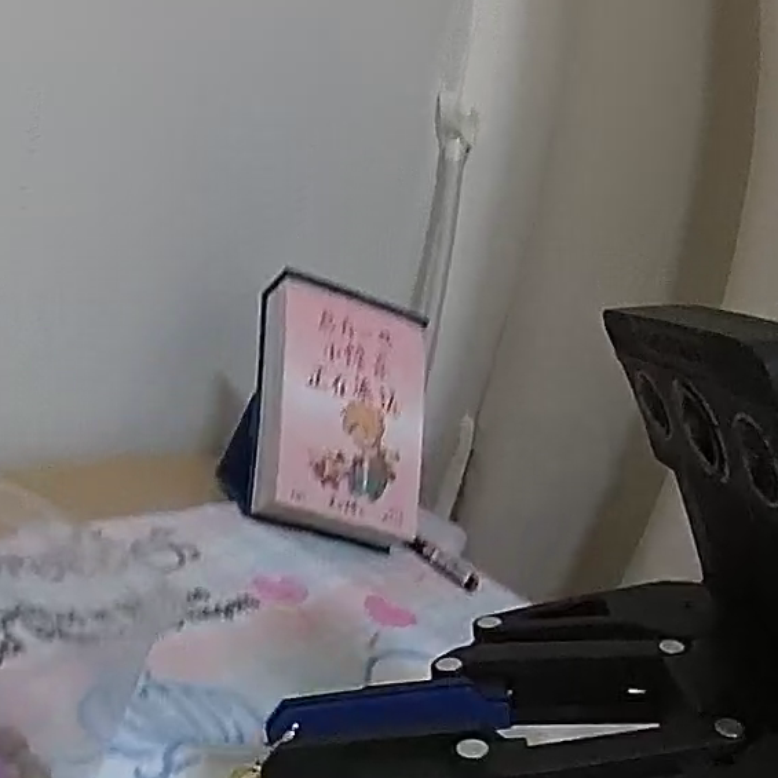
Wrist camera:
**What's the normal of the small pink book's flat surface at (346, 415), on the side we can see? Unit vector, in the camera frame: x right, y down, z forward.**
[0.51, -0.21, -0.83]

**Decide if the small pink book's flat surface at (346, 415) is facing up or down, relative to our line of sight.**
up

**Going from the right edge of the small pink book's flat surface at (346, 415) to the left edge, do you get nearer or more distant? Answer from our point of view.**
nearer

